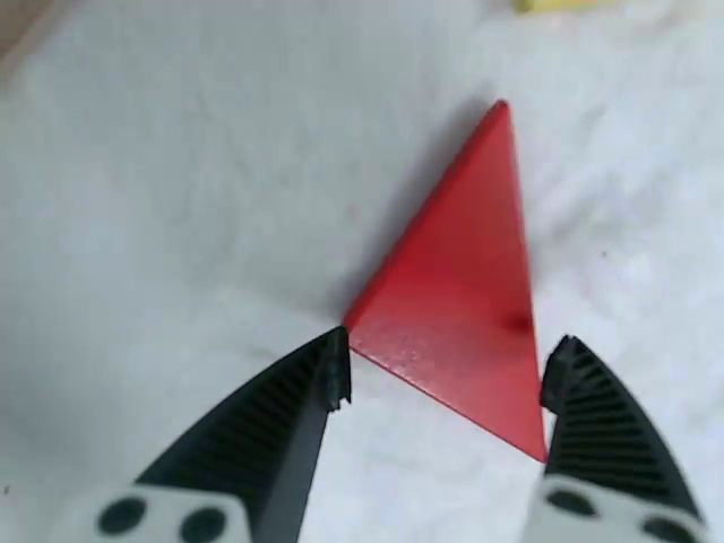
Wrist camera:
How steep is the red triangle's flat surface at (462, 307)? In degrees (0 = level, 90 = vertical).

2 deg

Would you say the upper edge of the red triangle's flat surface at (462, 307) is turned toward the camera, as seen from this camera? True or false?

true

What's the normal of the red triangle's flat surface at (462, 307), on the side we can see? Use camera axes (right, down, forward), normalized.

x=0.05, y=0.30, z=-0.95

